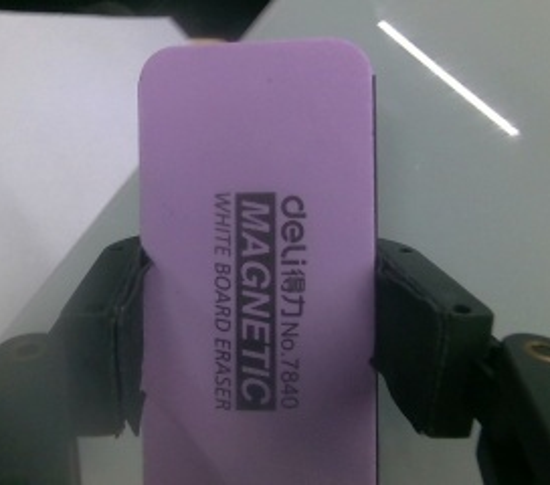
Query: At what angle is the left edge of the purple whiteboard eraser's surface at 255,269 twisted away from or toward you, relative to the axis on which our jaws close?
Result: away by 6 degrees
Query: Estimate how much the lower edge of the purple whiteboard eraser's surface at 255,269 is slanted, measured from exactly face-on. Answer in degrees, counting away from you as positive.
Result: 0
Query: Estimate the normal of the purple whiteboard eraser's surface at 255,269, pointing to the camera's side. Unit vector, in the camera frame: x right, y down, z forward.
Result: x=0.03, y=-0.07, z=-1.00
